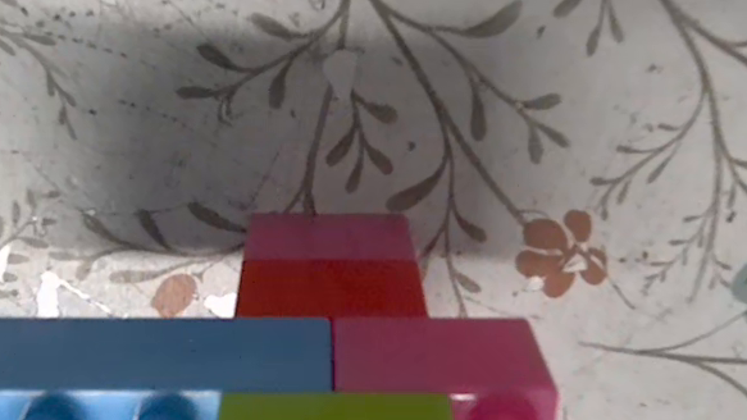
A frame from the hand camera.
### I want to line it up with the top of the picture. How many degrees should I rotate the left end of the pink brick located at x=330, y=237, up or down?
Turn it 1° down

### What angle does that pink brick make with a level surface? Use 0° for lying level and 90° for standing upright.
2°

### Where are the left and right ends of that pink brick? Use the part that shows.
x=245, y=236 and x=415, y=238

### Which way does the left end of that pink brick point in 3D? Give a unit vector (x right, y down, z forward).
x=-1.00, y=-0.01, z=-0.03

